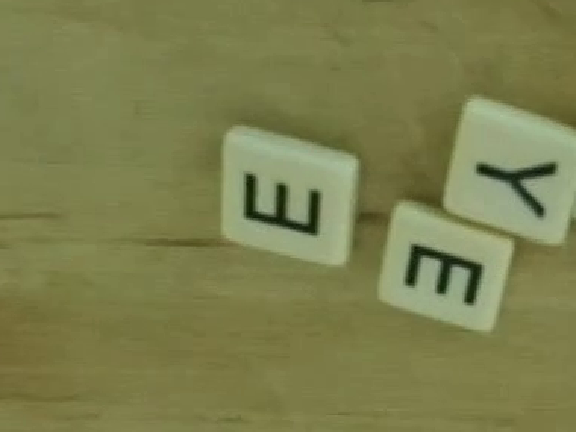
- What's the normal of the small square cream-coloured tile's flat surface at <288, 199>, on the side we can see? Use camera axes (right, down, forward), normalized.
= [-0.37, 0.46, -0.81]
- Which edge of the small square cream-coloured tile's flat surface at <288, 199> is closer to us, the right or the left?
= right
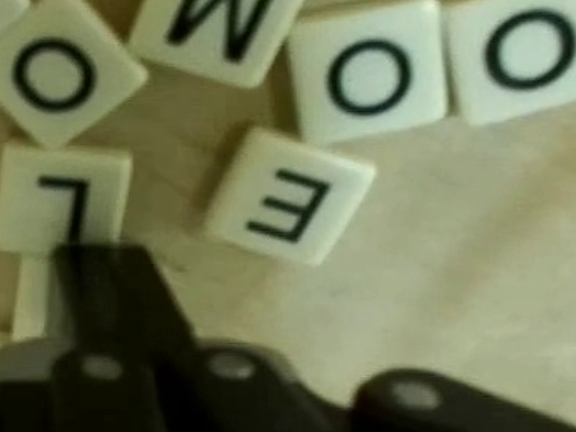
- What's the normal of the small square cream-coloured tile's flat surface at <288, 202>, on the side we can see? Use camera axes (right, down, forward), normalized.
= [0.13, 0.54, -0.83]
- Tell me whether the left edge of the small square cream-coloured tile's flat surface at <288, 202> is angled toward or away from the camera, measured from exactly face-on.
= toward
